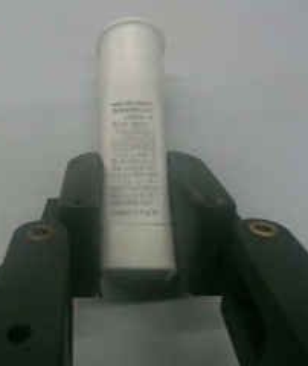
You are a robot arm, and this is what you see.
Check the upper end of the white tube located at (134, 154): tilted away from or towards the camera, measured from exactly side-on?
away
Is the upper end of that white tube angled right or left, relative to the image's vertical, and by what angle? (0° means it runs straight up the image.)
3° left
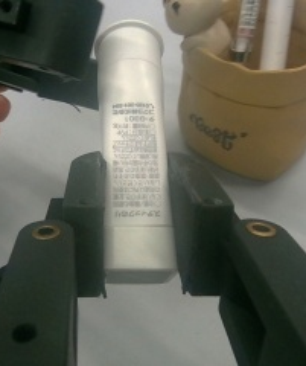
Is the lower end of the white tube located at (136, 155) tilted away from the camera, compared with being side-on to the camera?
no
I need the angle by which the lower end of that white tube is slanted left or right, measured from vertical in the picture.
2° right
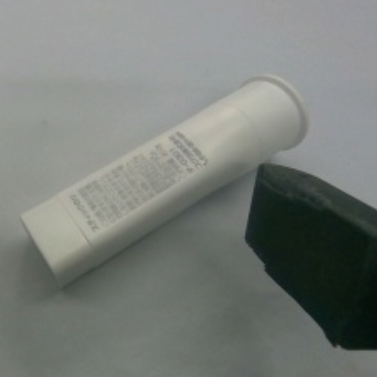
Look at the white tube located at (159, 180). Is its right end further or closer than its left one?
further
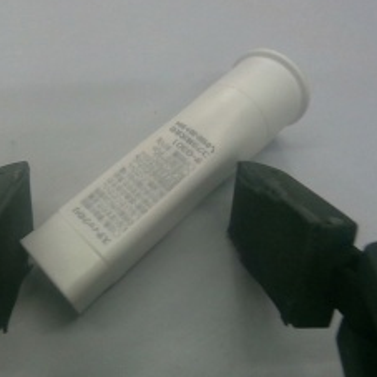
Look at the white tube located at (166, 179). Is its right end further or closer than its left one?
further
